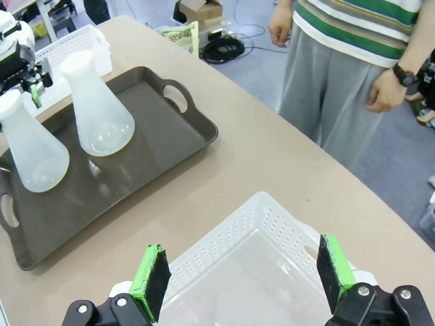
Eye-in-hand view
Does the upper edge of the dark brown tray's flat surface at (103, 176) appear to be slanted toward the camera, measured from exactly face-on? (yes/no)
no

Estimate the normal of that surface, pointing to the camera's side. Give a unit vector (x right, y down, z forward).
x=-0.05, y=-0.59, z=-0.81

